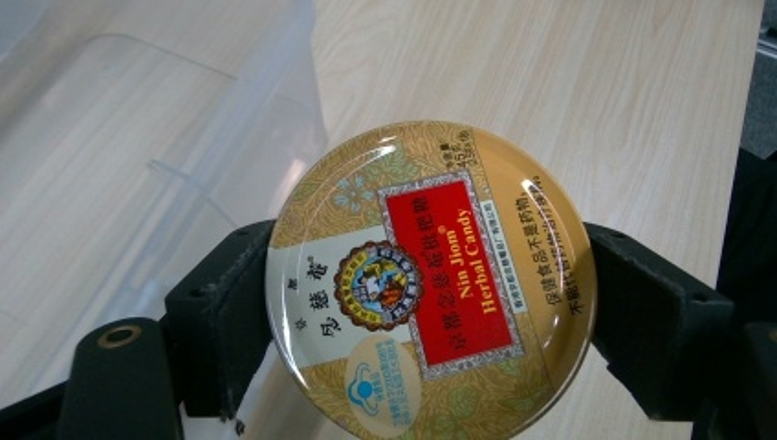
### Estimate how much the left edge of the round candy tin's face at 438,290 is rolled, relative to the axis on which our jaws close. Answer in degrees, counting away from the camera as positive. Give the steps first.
Normal (right, down, forward): [0.02, -0.18, -0.98]
Line between the fingertips: [1.00, 0.00, 0.00]
Result: -1

